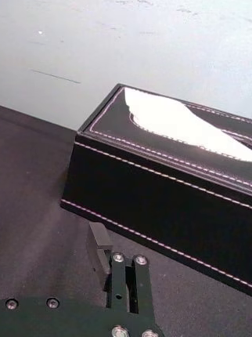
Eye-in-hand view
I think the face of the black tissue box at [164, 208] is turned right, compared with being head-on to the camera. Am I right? Nope.
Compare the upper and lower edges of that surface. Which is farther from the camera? Lower.
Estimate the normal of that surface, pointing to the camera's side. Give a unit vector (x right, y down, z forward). x=-0.27, y=0.54, z=-0.80
